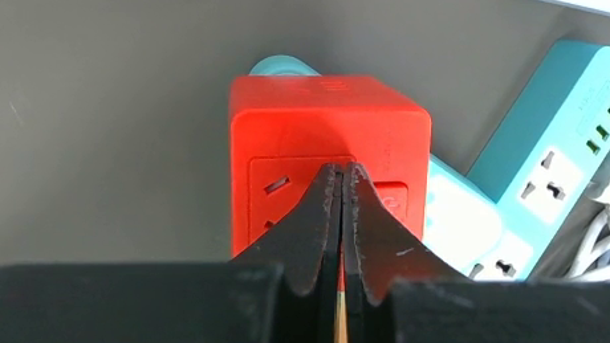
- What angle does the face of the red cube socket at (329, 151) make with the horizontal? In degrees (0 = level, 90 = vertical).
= 11 degrees
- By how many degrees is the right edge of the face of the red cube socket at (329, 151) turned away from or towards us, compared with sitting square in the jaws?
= away by 13 degrees
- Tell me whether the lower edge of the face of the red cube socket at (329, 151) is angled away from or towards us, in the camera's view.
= away
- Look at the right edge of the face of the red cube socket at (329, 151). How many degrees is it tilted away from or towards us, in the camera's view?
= away by 11 degrees
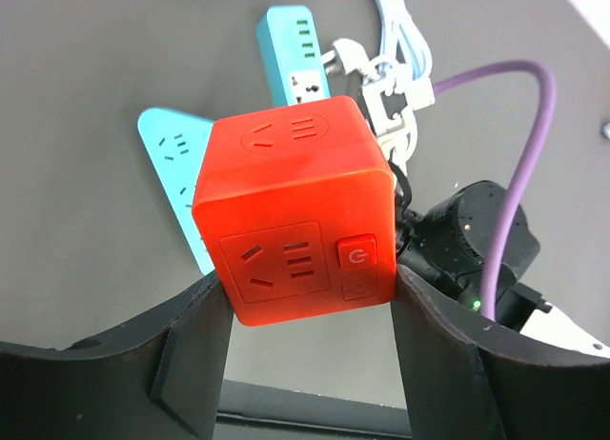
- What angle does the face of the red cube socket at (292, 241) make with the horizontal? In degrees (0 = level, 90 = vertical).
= 39 degrees
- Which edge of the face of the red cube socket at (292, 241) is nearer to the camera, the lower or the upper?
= upper
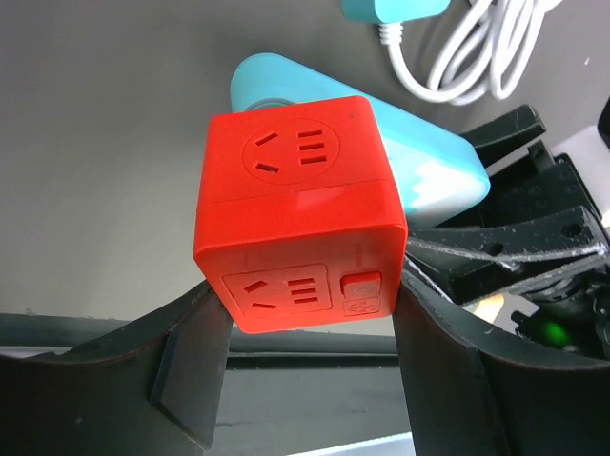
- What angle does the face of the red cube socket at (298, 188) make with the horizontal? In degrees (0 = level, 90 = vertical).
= 68 degrees
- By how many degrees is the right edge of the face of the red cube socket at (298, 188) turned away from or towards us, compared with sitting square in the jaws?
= towards by 3 degrees
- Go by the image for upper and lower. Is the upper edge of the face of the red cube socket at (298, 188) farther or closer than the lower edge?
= farther
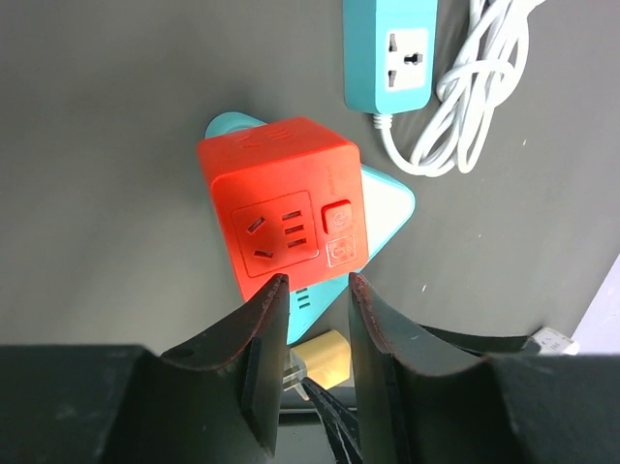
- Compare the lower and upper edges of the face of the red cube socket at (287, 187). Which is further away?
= lower
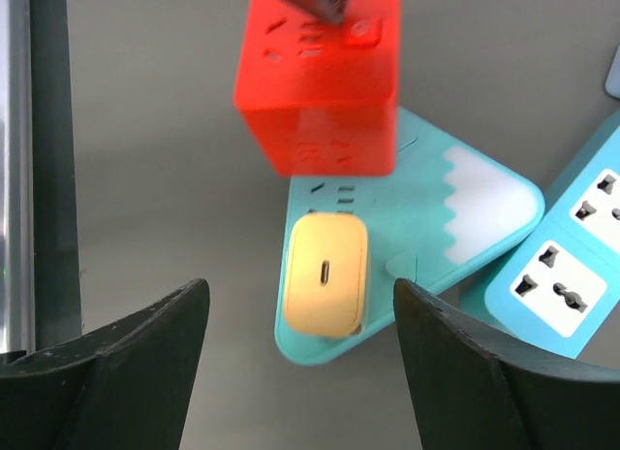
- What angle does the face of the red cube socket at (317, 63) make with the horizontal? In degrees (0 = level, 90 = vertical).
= 8 degrees
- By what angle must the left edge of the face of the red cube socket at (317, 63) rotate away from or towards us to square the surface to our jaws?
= turn it towards us by 11 degrees
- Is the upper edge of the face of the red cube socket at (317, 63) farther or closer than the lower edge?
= farther
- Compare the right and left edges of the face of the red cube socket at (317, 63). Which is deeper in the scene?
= left
